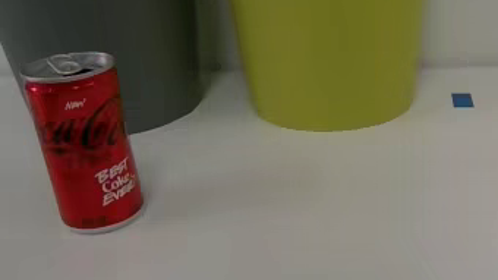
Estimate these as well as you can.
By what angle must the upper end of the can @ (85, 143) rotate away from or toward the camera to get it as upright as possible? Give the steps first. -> Ends: upper (64, 53); lower (106, 230)
Axis, lower to upper (right, down, forward): (-0.10, -0.91, -0.40)
Up: (-0.10, -0.91, -0.41)
Result: 0°.
